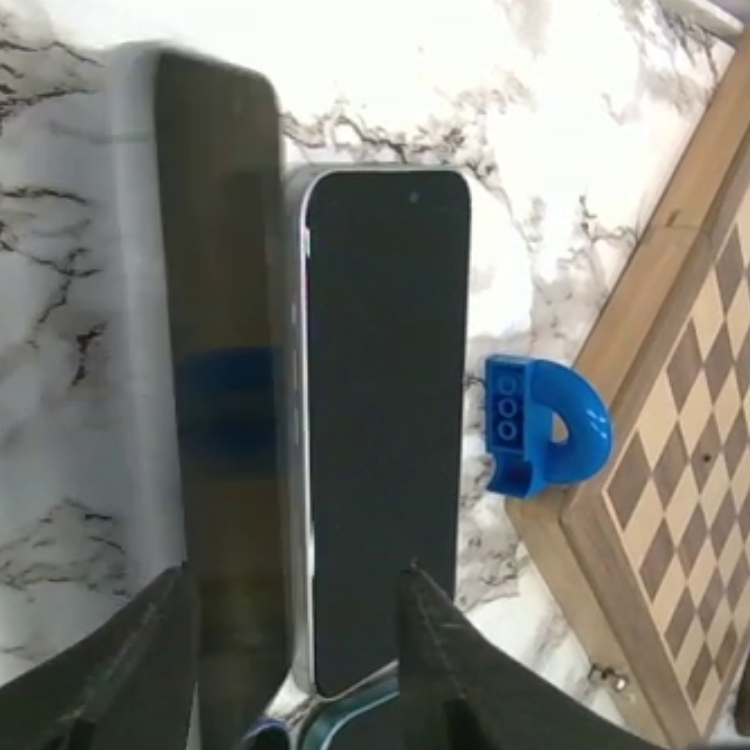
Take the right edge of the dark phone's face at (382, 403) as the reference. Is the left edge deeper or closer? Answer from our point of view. closer
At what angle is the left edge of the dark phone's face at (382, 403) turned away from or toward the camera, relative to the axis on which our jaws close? 47 degrees toward
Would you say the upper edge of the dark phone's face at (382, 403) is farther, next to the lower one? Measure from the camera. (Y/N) N
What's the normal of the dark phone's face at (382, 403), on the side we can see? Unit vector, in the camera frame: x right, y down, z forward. [0.76, 0.14, -0.63]
